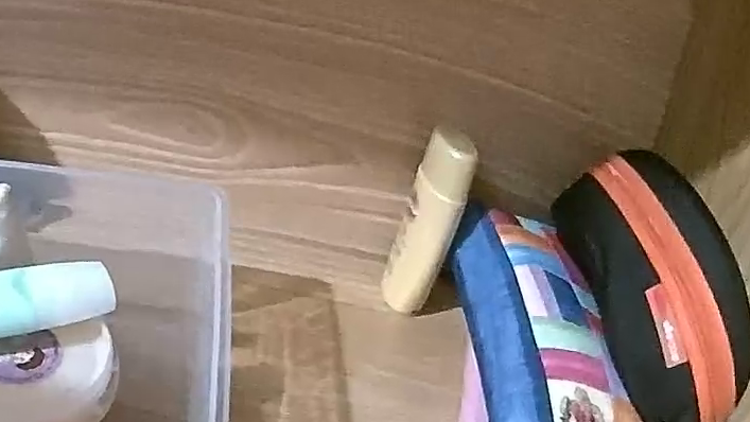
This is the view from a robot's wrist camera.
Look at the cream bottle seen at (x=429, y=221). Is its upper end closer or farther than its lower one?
closer
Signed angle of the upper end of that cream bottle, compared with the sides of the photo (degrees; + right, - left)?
19
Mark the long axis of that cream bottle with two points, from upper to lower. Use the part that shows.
(x=457, y=131) and (x=396, y=311)
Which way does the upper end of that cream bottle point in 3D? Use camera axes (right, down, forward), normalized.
[0.27, -0.85, -0.46]
